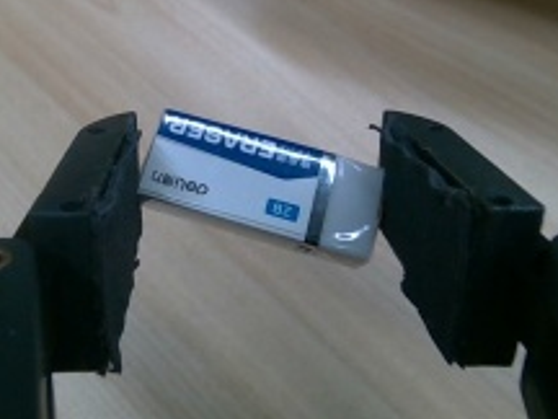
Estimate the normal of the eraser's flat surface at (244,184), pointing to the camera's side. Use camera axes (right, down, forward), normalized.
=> [0.07, -0.11, -0.99]
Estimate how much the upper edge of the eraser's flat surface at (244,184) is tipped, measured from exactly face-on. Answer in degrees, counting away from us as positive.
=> 8
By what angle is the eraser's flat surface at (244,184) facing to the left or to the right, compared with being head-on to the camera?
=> right by 1°
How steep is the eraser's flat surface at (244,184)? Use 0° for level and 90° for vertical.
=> 14°
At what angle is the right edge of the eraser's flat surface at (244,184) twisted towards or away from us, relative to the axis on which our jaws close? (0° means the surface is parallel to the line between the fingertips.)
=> towards by 3°
